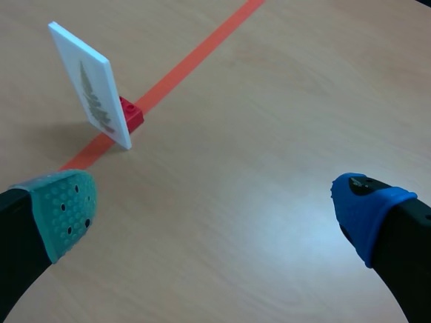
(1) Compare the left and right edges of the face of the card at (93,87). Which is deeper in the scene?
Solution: left
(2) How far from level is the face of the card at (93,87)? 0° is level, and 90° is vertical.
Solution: 84°
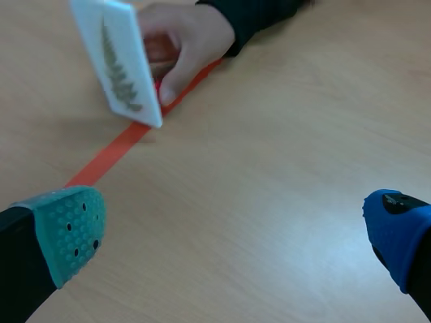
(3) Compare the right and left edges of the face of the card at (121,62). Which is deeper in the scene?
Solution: left
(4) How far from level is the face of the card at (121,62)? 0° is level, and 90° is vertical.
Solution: 79°
